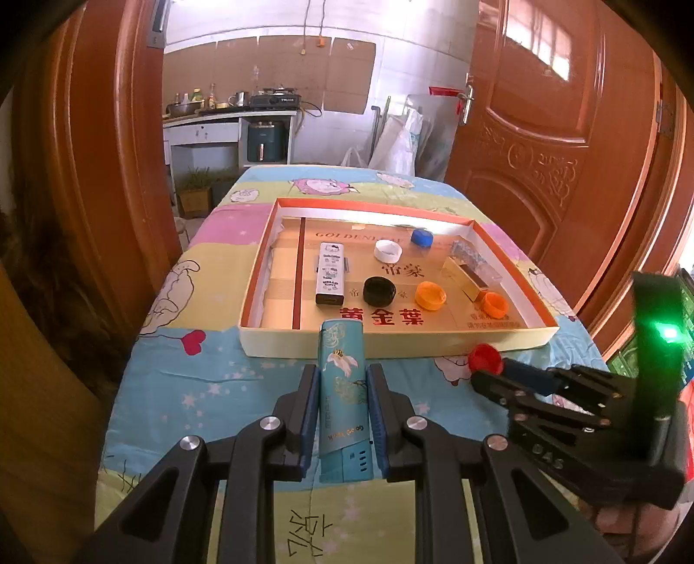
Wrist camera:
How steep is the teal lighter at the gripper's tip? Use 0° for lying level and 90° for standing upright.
7°

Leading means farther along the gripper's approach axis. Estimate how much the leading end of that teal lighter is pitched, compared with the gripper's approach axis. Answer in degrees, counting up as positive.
36

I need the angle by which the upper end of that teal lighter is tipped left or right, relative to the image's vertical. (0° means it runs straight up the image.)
2° left

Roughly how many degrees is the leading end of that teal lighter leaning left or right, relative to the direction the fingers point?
2° left

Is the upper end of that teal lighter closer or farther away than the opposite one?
farther away

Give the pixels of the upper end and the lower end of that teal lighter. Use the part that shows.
342,318 and 346,483

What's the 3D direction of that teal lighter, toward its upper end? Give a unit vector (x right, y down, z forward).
x=-0.03, y=-0.73, z=0.68

